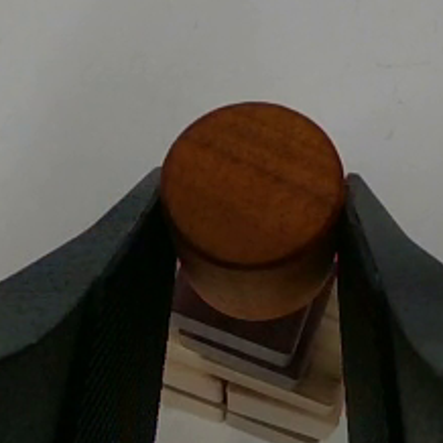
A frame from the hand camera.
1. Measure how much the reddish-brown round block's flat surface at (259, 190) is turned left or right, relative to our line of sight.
right by 2°
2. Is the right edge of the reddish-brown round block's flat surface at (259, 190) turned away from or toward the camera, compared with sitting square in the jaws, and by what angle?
away by 4°
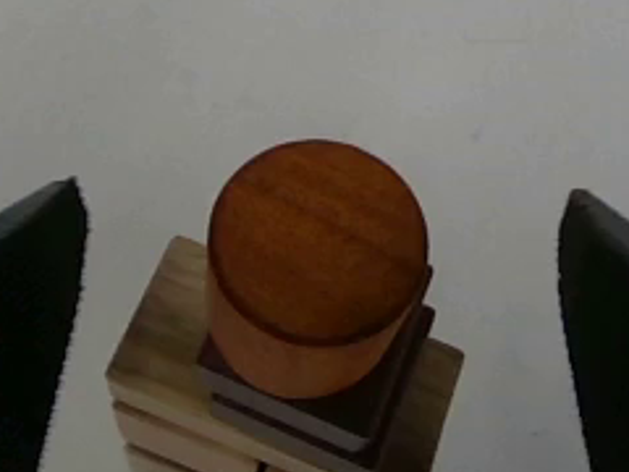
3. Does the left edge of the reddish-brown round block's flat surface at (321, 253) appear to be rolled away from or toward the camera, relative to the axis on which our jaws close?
toward
